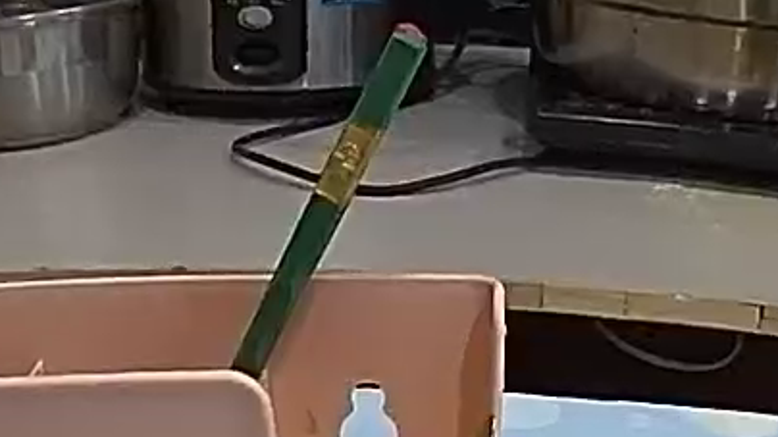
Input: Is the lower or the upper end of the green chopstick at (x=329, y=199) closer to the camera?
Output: upper
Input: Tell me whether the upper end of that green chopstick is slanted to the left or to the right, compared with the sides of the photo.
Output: right
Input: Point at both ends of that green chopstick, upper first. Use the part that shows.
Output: (x=417, y=27) and (x=244, y=374)
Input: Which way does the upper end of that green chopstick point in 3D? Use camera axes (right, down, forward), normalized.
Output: [0.44, -0.85, -0.28]
